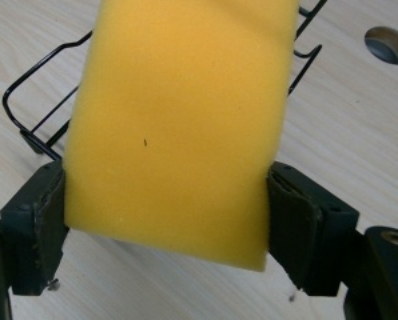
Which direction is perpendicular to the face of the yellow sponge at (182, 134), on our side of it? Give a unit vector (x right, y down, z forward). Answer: x=0.18, y=-0.06, z=-0.98
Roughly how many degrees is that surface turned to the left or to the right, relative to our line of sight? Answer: 7° to the right
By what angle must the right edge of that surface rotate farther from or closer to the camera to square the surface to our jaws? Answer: turn it 2° farther from the camera
